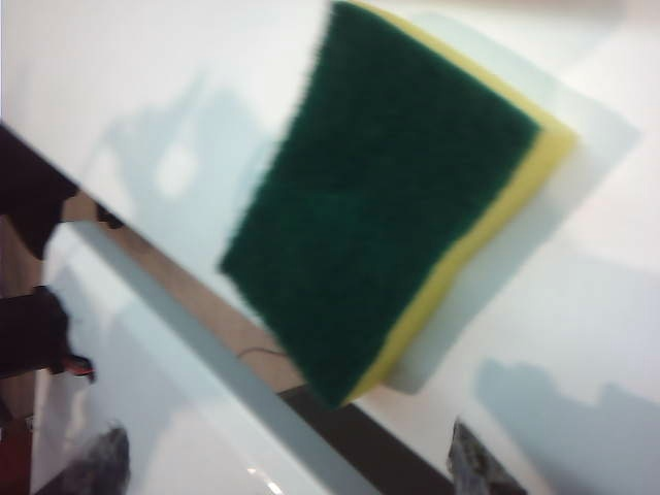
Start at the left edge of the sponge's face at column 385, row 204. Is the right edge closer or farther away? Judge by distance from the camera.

Closer

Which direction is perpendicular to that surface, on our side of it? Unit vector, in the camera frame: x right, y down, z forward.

(-0.68, 0.09, -0.73)

